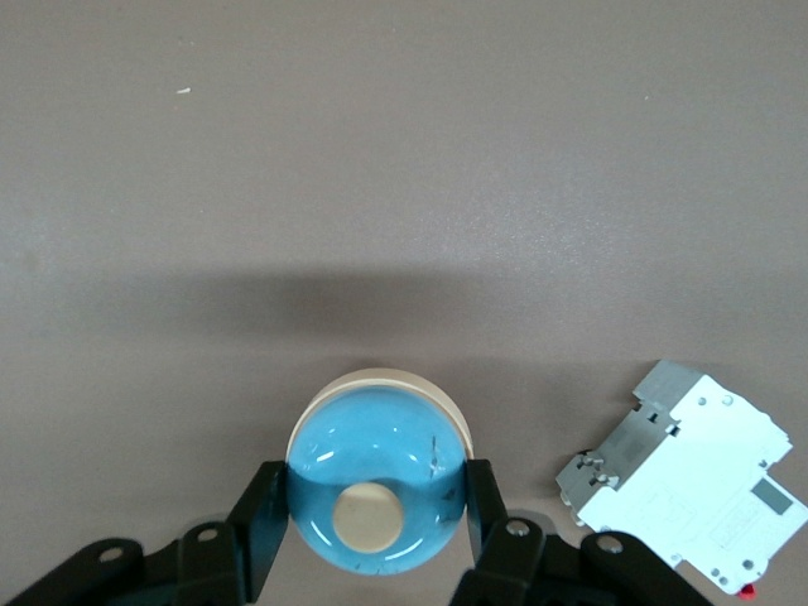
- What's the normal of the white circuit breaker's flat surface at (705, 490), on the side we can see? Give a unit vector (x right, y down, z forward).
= x=-0.06, y=0.06, z=-1.00
